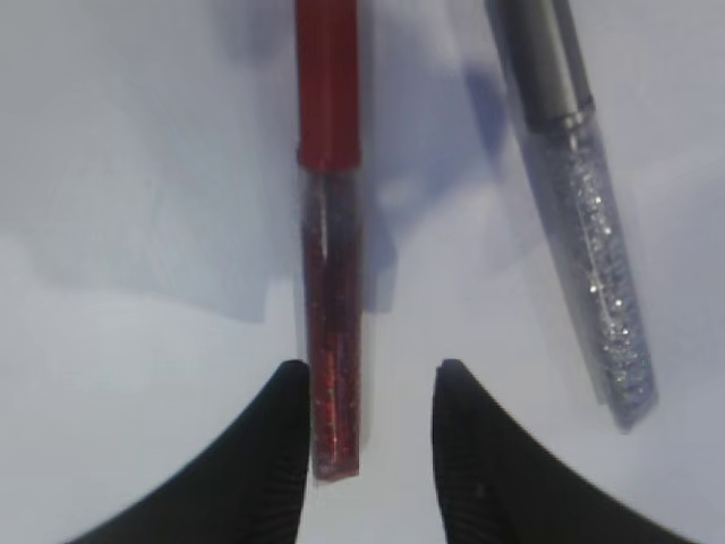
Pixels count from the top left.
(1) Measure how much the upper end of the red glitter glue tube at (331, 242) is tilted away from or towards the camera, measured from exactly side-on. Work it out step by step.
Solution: Ends: upper (328, 0); lower (333, 480)
Axis, lower to upper (right, down, forward): (0.02, -0.87, -0.50)
Result: Towards by 32 degrees.
